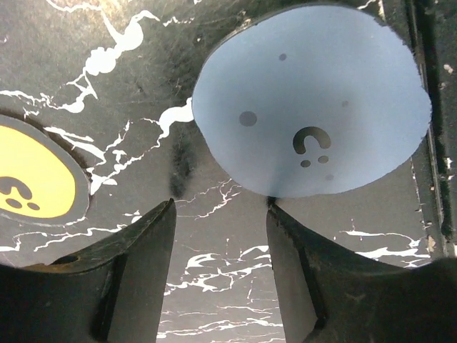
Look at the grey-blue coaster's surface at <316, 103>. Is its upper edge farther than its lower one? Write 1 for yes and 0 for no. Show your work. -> Normal (right, down, forward): x=-0.09, y=0.69, z=-0.71
Result: 0
